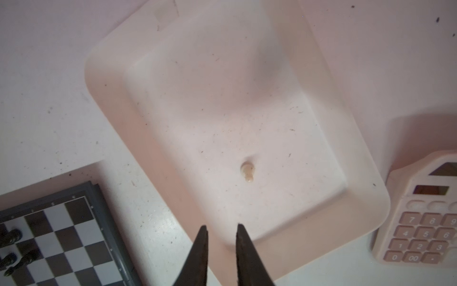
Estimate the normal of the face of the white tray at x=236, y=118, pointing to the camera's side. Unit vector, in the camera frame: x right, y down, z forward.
[0.02, 0.18, -0.98]
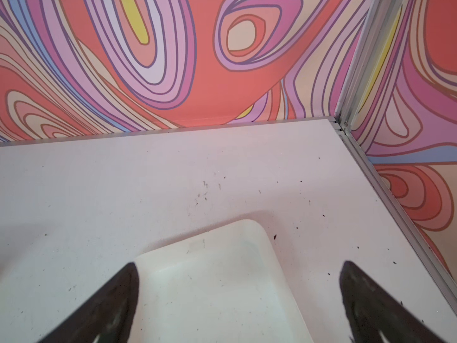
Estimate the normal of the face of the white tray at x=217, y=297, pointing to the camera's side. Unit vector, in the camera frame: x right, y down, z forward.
[-0.06, -0.66, -0.75]
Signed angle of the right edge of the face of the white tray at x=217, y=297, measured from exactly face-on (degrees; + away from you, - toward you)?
-6
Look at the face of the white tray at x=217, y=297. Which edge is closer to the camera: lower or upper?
The lower edge.
